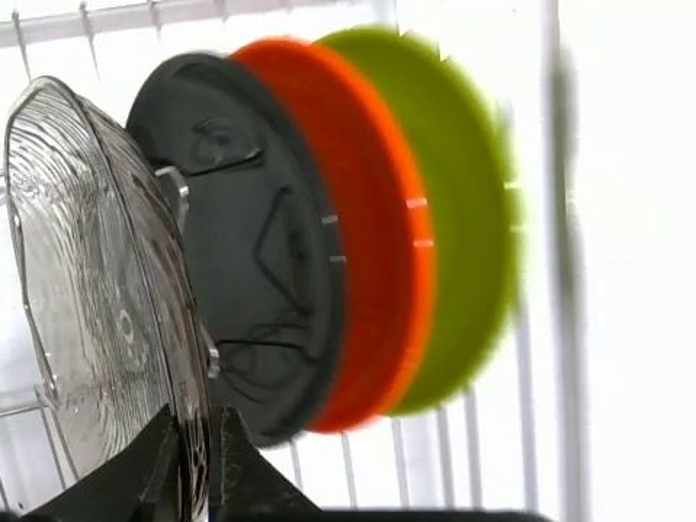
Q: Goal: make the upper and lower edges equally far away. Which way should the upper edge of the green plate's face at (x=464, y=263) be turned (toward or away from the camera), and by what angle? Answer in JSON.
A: {"turn": "away", "degrees": 9}
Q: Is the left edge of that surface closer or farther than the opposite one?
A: farther
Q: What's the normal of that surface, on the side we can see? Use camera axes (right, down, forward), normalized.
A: x=-0.73, y=0.13, z=-0.68
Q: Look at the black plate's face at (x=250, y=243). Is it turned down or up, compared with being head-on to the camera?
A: down
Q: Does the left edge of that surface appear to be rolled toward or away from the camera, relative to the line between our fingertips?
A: away
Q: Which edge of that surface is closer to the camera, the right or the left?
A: right
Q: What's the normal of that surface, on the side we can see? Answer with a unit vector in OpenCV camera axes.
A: x=-0.67, y=0.18, z=-0.72
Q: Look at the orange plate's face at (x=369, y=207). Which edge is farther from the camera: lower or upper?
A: lower
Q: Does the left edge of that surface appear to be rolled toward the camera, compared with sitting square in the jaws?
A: no
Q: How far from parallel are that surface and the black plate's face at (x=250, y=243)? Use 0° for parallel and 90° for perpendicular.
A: 4 degrees
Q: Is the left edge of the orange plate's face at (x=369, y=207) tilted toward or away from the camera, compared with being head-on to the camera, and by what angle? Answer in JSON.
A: {"direction": "away", "degrees": 44}
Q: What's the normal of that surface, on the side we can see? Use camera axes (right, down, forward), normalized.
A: x=-0.72, y=0.16, z=-0.68
